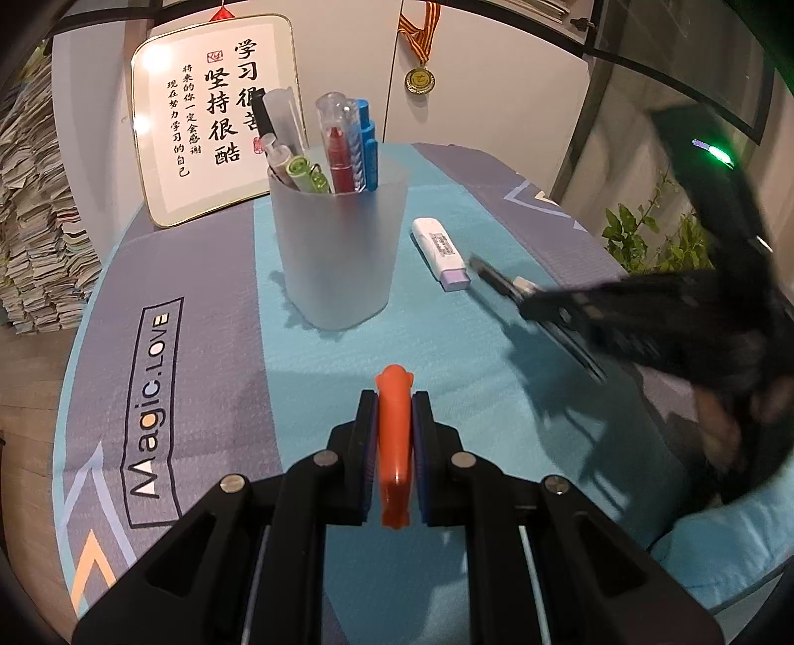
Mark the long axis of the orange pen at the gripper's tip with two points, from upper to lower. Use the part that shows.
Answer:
(393, 364) and (396, 529)
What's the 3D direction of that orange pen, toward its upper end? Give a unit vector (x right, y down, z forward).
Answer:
[-0.02, -0.77, 0.64]
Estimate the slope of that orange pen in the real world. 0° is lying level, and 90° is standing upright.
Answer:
0°
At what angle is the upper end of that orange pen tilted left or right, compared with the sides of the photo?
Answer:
1° left
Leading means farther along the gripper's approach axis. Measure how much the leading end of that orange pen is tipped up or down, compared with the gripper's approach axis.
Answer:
35° up
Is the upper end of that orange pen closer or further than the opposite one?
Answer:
further
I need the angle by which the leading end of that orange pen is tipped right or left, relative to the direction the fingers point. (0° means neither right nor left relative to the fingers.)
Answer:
2° left
